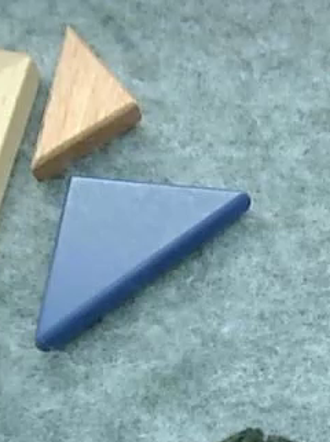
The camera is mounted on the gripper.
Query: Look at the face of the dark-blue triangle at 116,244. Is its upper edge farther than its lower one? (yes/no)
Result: yes
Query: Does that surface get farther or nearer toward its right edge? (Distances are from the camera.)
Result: nearer
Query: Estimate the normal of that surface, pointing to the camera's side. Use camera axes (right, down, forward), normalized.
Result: x=-0.15, y=-0.47, z=-0.87
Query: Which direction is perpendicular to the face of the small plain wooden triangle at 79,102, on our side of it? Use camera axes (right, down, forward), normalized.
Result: x=-0.16, y=-0.48, z=-0.86
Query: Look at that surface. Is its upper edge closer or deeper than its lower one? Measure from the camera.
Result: deeper
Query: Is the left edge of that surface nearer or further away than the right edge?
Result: further away
